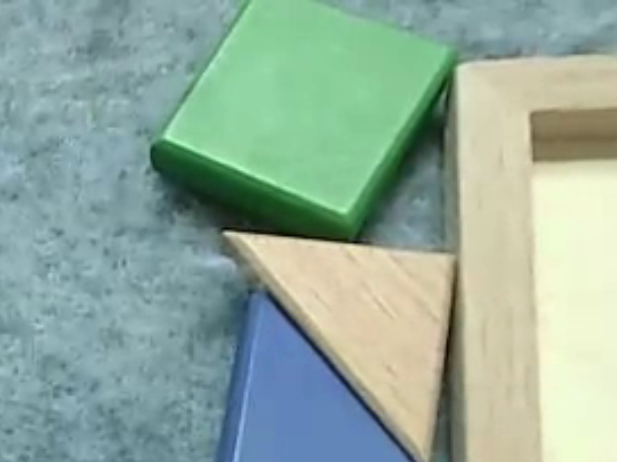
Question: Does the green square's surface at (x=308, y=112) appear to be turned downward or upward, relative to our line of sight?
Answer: Upward.

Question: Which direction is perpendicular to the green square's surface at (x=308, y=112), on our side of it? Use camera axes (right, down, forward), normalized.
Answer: [0.08, -0.51, -0.86]

